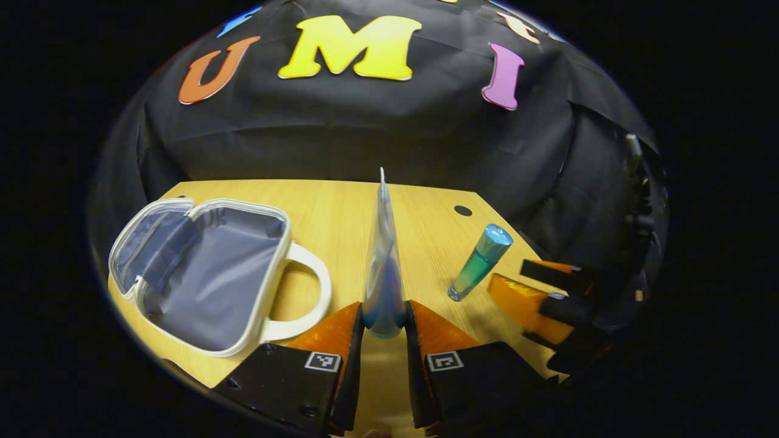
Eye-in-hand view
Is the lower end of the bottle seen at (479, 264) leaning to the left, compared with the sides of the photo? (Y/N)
Y
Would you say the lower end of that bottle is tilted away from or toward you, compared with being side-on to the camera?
away
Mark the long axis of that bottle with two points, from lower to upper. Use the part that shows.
(451, 299) and (503, 228)
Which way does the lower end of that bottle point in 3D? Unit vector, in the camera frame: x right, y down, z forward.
x=-0.10, y=0.80, z=0.60
